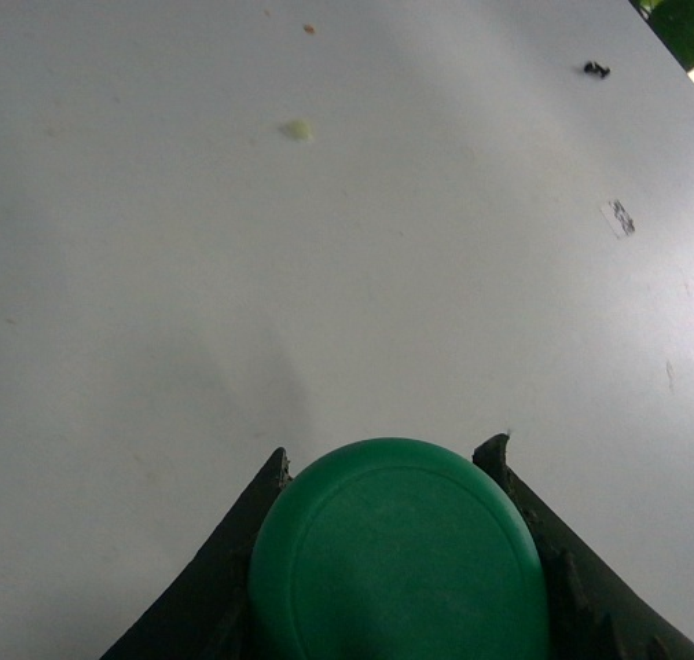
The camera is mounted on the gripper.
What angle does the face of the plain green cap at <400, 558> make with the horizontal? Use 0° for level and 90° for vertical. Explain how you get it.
Normal (right, down, forward): [0.11, -0.45, -0.89]
Up: [0.40, -0.43, -0.81]
Result: 17 degrees
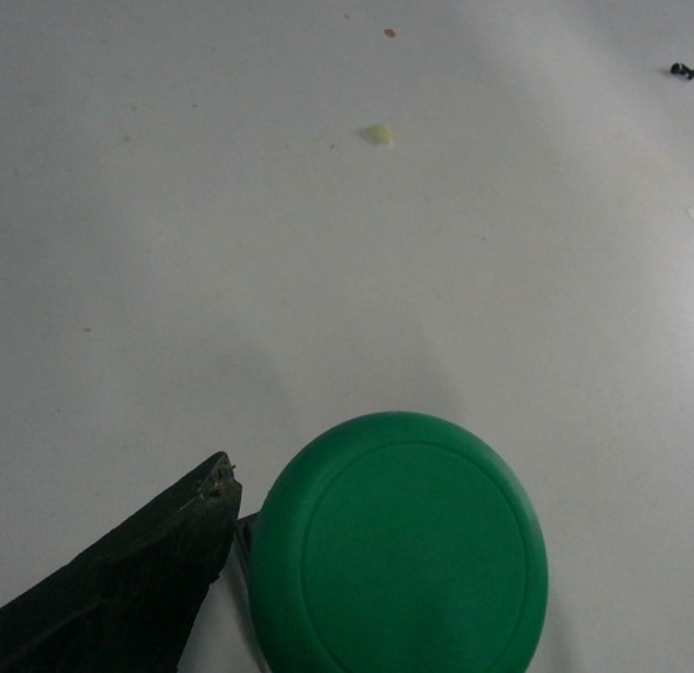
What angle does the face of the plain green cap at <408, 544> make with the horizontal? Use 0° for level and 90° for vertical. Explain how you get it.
Normal (right, down, forward): [0.14, -0.32, -0.94]
Up: [0.27, -0.44, -0.86]
Result: 11 degrees
